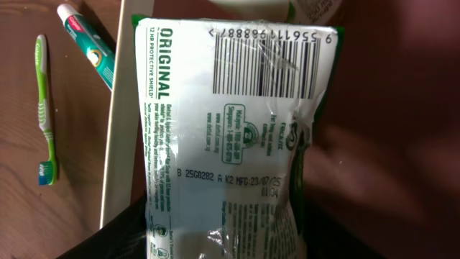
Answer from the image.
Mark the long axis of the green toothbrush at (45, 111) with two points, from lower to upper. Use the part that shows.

(52, 183) and (37, 34)

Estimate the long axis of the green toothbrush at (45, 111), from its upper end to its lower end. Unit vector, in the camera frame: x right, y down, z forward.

(0.07, 1.00, 0.05)

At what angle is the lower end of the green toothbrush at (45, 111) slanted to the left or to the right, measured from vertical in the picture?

right by 6°

